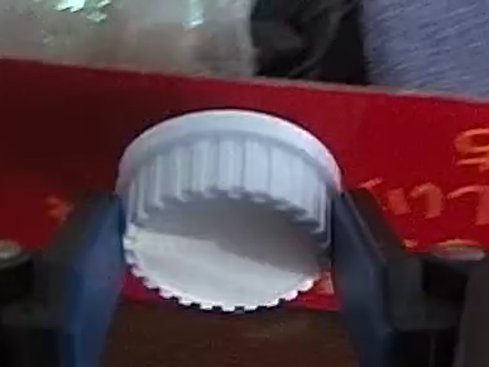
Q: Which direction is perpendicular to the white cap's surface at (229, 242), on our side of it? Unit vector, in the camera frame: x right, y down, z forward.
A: (-0.07, 0.65, -0.76)
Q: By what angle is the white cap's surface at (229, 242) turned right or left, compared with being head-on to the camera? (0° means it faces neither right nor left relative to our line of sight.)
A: left by 6 degrees
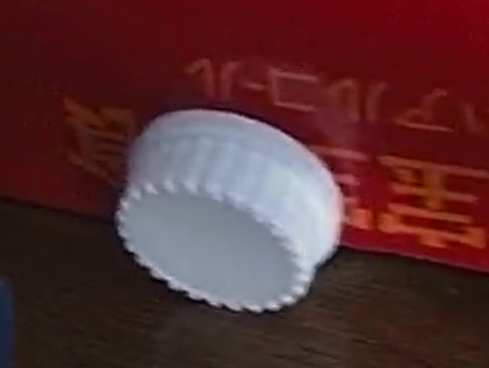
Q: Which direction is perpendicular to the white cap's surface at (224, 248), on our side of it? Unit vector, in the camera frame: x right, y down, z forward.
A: (-0.32, 0.67, -0.67)
